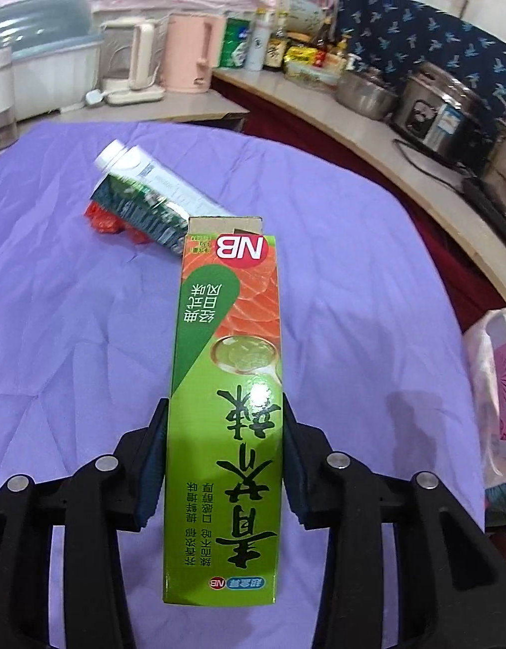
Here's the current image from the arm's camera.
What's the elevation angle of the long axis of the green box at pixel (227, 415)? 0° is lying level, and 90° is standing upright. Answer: 10°
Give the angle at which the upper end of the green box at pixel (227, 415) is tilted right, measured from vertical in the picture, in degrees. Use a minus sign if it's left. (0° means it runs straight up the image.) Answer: 2
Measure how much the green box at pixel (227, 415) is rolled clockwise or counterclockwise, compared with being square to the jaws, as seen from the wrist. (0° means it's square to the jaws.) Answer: Clockwise by 3°
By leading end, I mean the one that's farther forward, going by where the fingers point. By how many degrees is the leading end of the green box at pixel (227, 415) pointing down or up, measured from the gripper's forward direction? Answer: Up by 53°
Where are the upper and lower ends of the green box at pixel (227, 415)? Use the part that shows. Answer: (232, 218) and (219, 607)
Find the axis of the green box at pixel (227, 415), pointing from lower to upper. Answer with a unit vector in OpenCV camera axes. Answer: (0.00, -0.93, 0.37)
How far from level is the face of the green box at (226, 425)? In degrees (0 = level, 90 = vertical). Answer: 14°
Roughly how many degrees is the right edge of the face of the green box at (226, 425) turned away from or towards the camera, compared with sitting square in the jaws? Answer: Towards by 1°
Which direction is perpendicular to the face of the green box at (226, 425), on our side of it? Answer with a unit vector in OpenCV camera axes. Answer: (0.09, -0.37, -0.92)
